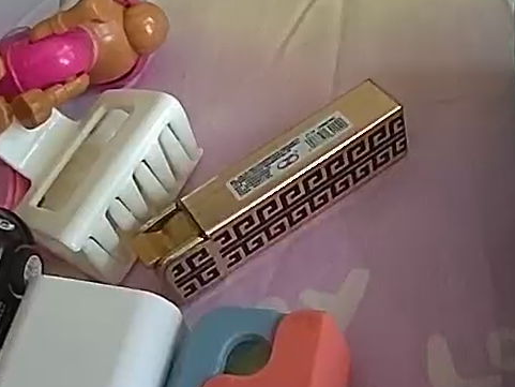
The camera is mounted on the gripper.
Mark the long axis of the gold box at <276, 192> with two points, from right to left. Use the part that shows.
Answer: <404, 108> and <148, 275>
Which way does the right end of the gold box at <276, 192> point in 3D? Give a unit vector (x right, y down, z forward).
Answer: (0.83, -0.54, 0.16)
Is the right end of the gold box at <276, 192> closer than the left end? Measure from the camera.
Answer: no
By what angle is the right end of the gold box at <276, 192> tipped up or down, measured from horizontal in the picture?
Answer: 33 deg up
